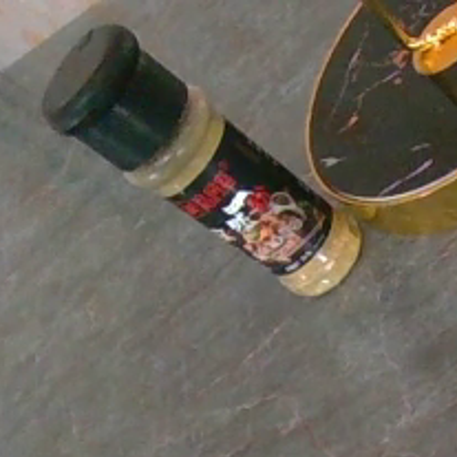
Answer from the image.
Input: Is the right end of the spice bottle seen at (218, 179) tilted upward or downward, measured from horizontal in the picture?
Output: down
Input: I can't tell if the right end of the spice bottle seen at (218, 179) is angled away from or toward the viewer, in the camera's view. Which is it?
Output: away
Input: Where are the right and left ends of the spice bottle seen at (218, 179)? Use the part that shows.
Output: (347, 273) and (61, 63)
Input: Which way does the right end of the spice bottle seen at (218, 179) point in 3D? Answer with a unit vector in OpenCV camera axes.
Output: [0.77, 0.53, 0.37]
